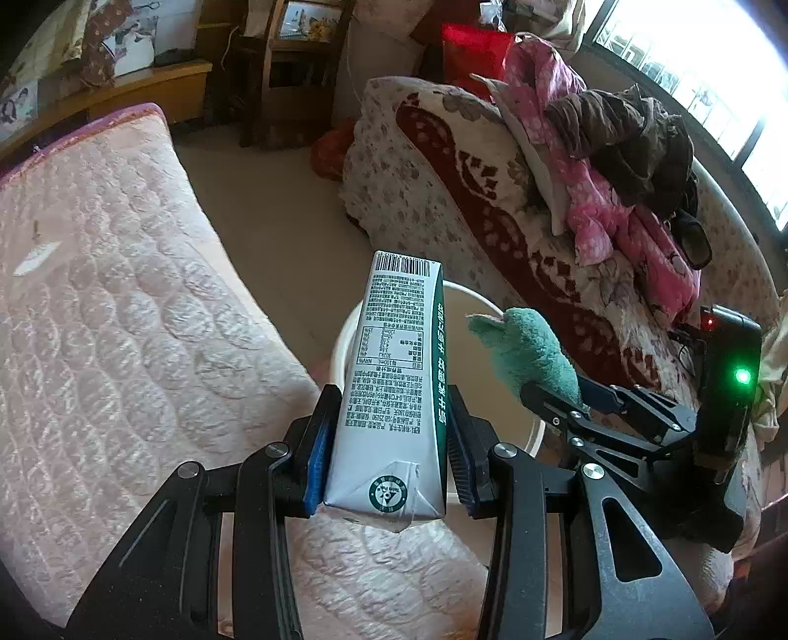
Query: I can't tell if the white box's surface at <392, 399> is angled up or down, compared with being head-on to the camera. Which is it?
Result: up
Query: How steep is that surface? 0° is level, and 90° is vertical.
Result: 15°
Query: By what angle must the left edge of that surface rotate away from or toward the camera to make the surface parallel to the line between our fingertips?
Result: turn it 3° away from the camera
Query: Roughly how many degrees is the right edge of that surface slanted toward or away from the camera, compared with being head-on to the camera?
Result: 5° away
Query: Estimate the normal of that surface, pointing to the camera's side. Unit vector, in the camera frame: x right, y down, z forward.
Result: (0.07, -0.65, -0.75)
